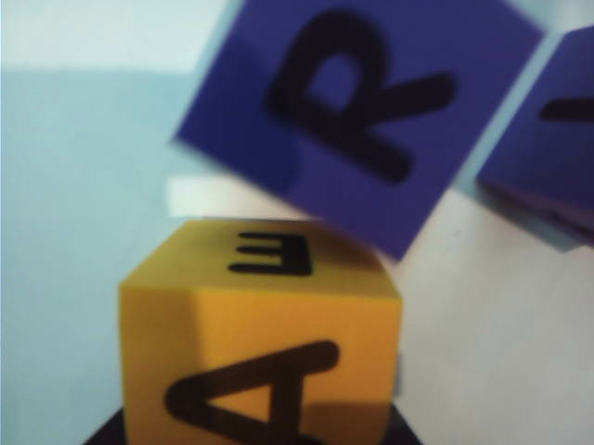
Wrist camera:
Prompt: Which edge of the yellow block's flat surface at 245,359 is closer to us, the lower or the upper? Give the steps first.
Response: Normal (right, down, forward): (0.05, 0.27, -0.96)
Result: the upper edge

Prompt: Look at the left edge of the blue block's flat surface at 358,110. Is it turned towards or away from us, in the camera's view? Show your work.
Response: Normal (right, down, forward): (0.15, 0.24, -0.96)
Result: towards us

